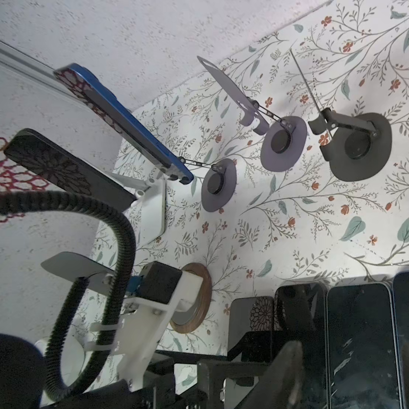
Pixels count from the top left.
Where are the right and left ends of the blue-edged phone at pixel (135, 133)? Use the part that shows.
(189, 183) and (61, 66)

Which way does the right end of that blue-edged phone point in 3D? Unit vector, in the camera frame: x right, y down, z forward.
(0.67, 0.64, 0.39)

